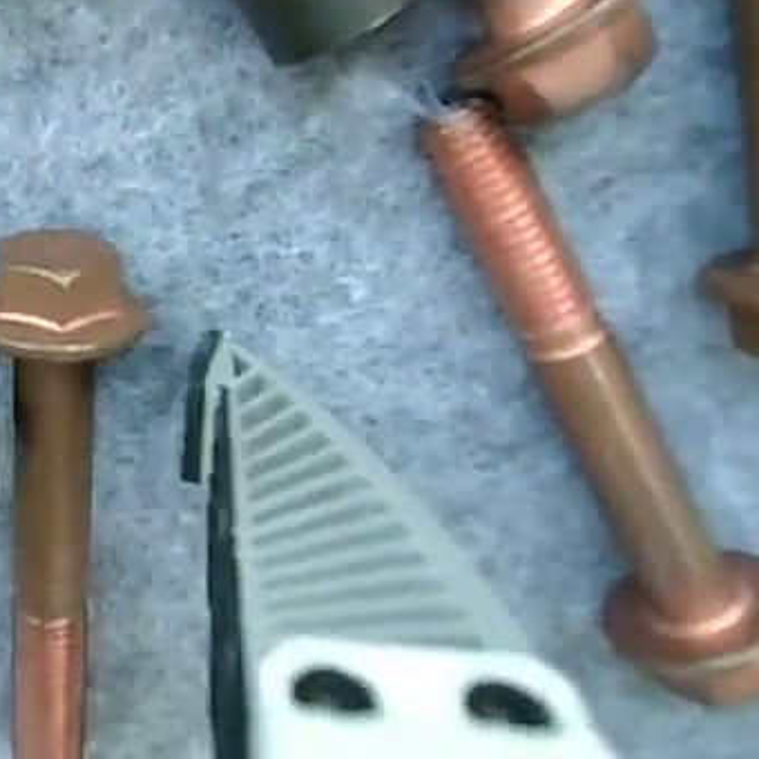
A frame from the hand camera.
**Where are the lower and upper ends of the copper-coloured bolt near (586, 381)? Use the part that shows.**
(737, 702) and (452, 109)

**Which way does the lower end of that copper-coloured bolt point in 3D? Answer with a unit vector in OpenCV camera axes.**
(0.40, 0.84, 0.38)

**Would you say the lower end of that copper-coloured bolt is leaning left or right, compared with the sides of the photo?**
Right.

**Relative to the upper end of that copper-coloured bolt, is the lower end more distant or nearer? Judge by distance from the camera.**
More distant.

